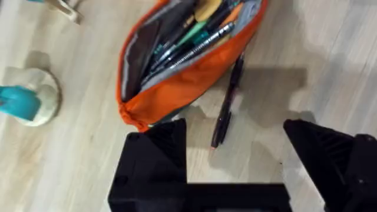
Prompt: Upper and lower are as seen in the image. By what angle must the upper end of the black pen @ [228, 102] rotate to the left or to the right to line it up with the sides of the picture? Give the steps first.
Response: Ends: upper [242, 52]; lower [215, 149]
Result: Turn it 15 degrees left.

